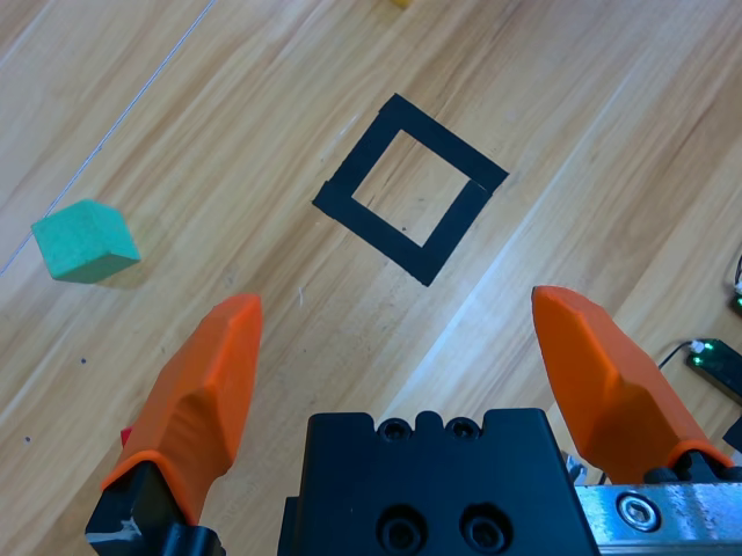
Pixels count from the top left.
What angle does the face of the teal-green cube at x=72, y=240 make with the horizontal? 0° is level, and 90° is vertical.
0°
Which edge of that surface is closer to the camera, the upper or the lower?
Lower
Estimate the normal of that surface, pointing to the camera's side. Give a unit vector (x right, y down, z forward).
(-0.01, -0.07, -1.00)
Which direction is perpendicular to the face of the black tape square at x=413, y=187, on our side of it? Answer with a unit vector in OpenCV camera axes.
(-0.01, -0.08, -1.00)
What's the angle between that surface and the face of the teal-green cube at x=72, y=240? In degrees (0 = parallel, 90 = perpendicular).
0°
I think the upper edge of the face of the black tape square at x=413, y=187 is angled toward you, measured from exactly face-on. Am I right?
No
